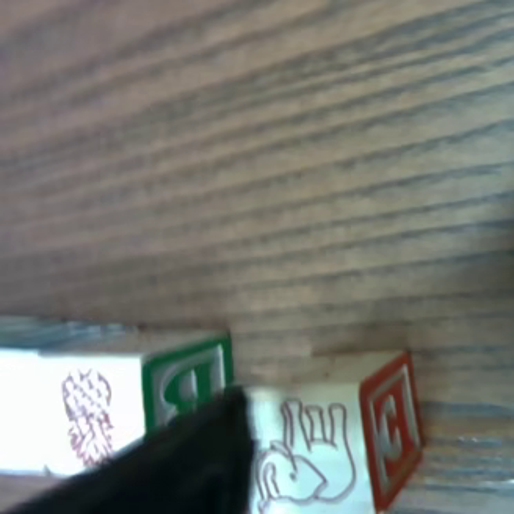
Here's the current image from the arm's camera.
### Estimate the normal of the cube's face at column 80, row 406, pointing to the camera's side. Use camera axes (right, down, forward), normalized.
(-0.63, 0.05, -0.78)

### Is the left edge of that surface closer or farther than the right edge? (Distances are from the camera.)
Farther.

